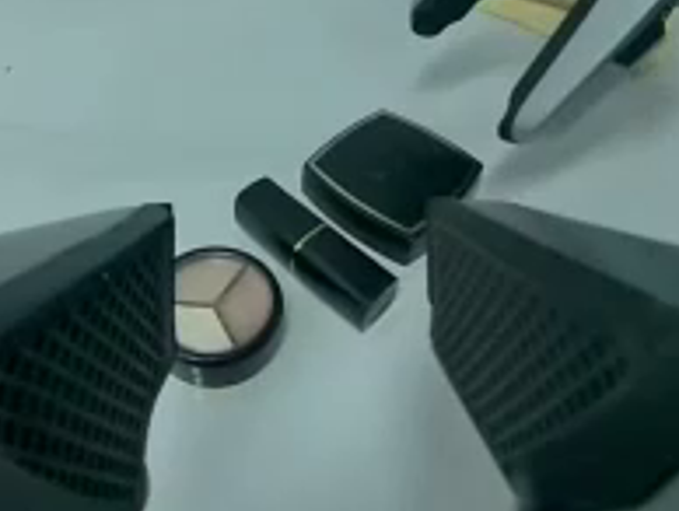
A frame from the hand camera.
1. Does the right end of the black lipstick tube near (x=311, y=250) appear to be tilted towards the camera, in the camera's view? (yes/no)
yes
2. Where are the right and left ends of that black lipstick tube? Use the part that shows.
(x=384, y=311) and (x=243, y=189)
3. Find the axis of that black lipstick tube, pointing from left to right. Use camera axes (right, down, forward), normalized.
x=0.74, y=0.60, z=-0.31
